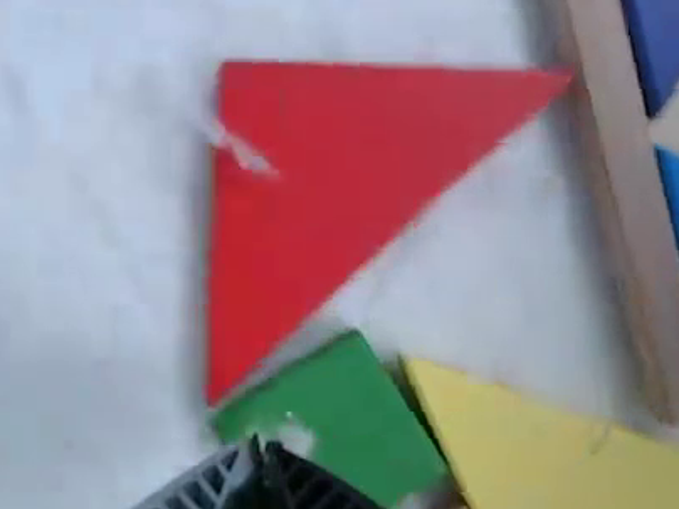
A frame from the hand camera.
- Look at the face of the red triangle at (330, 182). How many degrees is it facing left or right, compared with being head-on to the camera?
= 0 deg
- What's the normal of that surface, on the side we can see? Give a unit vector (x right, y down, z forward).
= x=0.02, y=-0.01, z=-1.00
